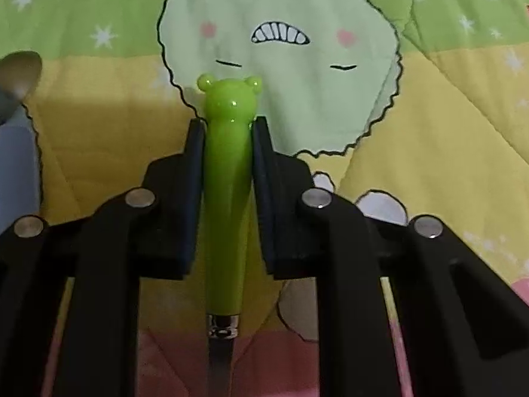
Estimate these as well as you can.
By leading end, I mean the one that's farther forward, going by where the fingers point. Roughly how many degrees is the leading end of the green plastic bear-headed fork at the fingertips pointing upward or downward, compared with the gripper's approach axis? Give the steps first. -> Ends: upper x=230, y=75; lower x=223, y=332
Axis, lower to upper (right, down, forward): [0.02, -0.98, -0.18]
Fingers: [-0.10, -0.65, 0.75]
Result: up by 60°
